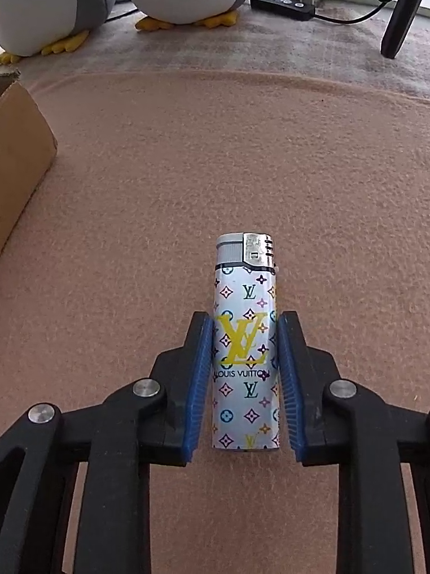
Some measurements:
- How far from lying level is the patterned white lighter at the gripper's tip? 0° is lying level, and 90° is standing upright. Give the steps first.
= Ends: upper 241,233; lower 248,450
Axis, lower to upper (right, down, forward): (0.01, -0.93, 0.36)
Up: (-0.16, -0.38, -0.91)
Result: 1°
